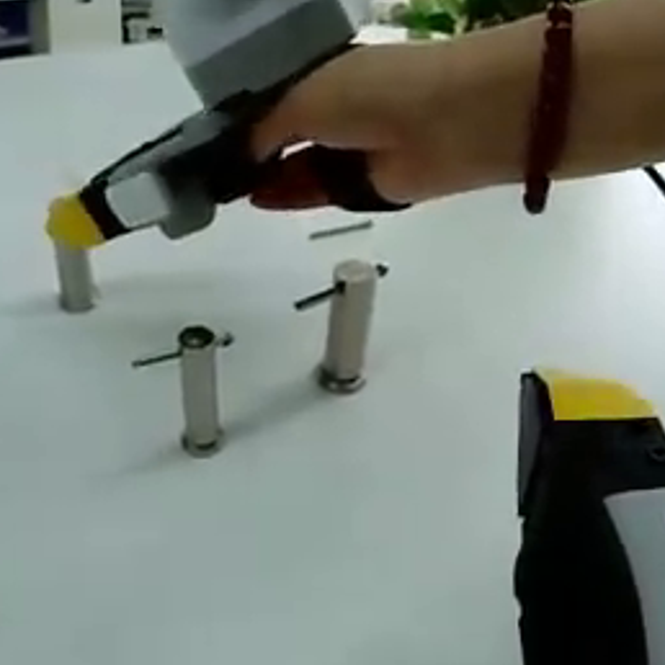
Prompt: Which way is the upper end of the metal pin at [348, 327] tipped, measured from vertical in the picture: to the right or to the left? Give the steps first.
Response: Ends: upper [358, 260]; lower [336, 393]
Result: right

